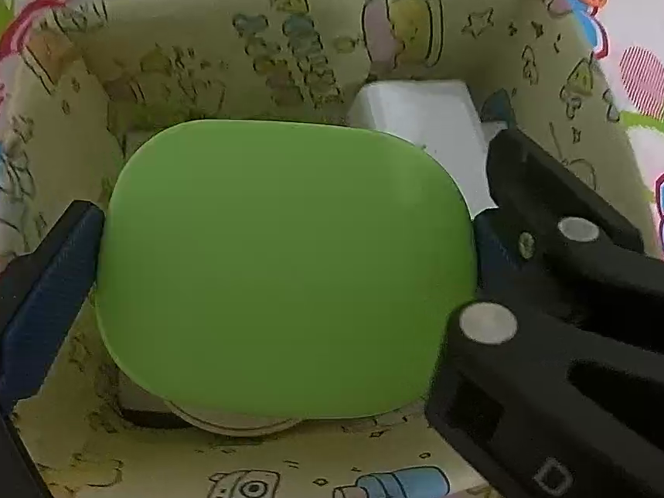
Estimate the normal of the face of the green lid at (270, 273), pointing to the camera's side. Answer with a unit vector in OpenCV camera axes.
x=0.10, y=-0.11, z=-0.99

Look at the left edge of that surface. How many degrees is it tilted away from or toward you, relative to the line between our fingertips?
0°

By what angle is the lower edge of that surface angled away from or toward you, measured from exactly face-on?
3° toward

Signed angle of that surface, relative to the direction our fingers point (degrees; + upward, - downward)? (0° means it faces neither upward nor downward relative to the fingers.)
42

